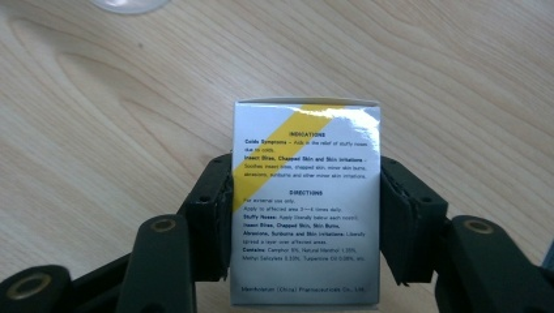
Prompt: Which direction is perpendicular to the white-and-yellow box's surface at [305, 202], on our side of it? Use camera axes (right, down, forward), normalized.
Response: (0.01, -0.06, -1.00)

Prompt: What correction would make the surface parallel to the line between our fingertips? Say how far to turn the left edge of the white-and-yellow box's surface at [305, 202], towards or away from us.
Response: 0°

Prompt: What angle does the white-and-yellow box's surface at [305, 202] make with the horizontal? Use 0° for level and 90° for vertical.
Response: 6°

